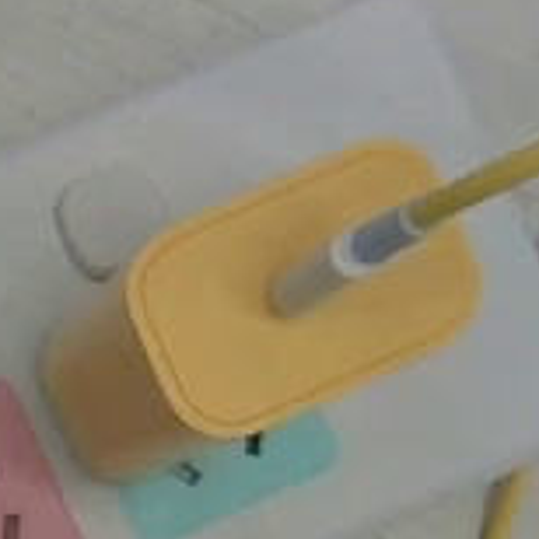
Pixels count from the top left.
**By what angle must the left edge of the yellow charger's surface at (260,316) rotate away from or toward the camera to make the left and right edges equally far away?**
turn it 18 deg away from the camera

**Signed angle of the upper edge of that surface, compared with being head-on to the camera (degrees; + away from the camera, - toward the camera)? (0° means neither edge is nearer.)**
18

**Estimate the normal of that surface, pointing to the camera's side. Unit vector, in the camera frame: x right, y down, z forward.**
(0.30, -0.32, -0.90)

